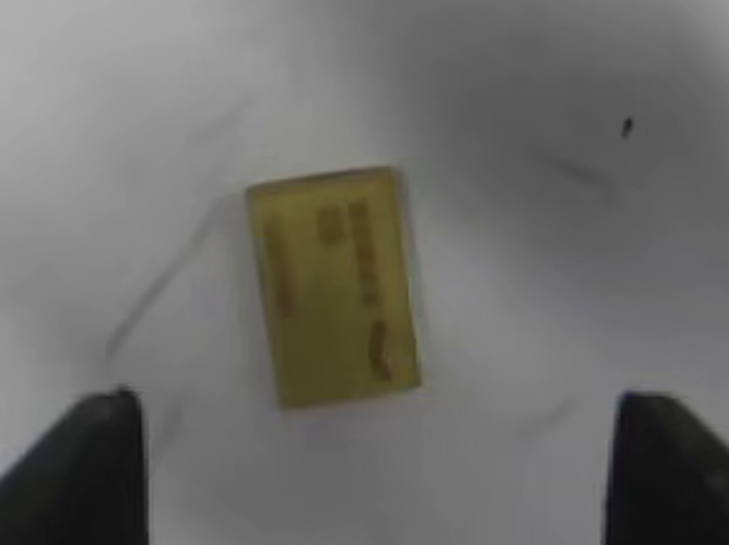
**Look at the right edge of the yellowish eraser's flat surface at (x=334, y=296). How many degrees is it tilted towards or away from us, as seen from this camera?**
Away by 5°

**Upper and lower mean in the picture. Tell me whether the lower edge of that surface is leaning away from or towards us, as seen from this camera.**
Away

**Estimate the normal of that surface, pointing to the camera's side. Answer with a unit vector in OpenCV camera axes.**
x=0.11, y=0.22, z=-0.97

